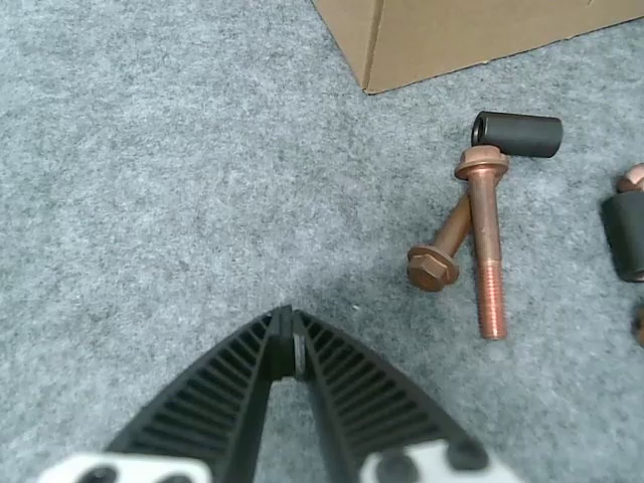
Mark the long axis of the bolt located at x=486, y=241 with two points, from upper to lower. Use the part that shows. x=480, y=146 and x=493, y=338
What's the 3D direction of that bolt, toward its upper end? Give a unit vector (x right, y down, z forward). [0.04, -0.95, 0.30]
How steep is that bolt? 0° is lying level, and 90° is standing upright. 7 degrees
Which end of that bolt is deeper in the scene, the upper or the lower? the upper end
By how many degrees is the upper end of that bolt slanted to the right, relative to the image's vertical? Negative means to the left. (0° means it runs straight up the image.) -4
